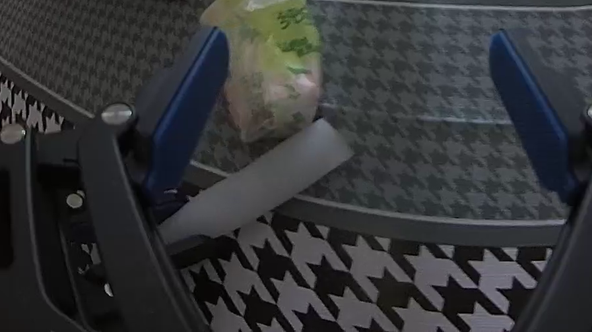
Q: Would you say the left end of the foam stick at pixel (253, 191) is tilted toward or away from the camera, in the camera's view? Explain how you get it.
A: Ends: left (163, 242); right (339, 133)
Axis, right to left (right, down, forward): [-0.79, 0.58, 0.19]
Result: Away.
